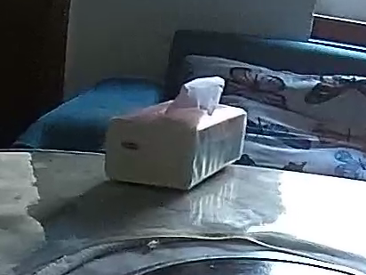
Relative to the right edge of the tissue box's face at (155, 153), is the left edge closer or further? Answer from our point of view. further
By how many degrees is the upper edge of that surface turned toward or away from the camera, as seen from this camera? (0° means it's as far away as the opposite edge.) toward by 7°
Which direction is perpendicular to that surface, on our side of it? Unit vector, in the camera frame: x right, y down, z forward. (-0.38, 0.08, -0.92)
